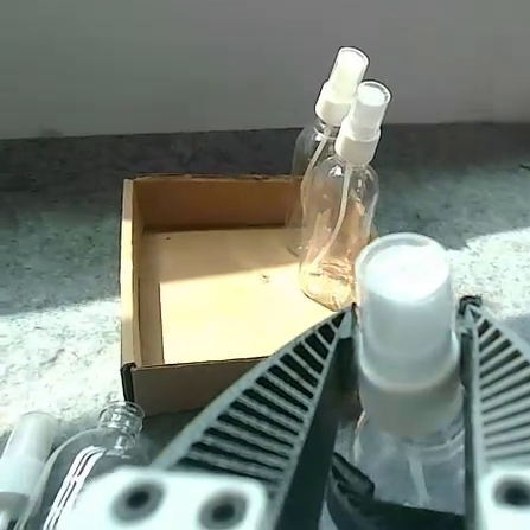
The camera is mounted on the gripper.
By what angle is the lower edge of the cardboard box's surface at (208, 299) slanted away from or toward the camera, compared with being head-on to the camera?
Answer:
toward the camera by 42 deg
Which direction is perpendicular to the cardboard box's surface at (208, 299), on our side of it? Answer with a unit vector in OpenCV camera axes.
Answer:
(0.09, -0.72, -0.69)
